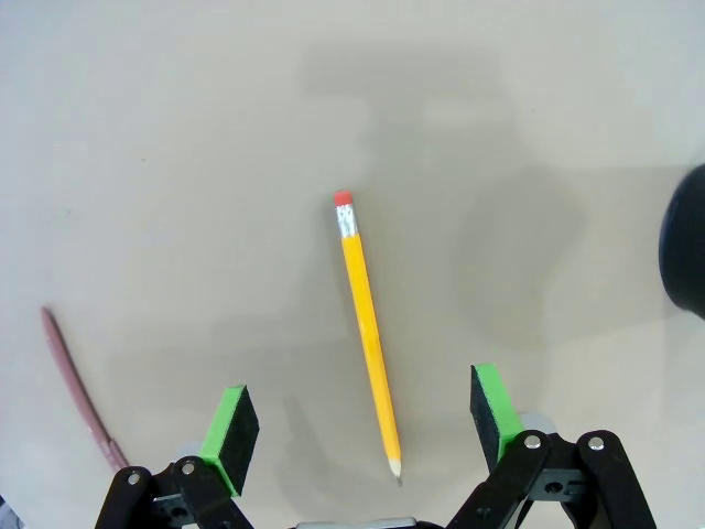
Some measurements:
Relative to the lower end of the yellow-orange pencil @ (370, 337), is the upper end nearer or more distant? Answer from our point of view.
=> nearer
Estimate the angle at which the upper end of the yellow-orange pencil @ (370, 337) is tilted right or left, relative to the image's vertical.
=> 11 degrees left
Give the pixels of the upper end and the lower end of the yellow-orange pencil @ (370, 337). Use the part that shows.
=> (341, 191) and (398, 483)
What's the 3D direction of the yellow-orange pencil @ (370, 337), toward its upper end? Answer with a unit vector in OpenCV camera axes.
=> x=-0.19, y=-0.94, z=-0.28
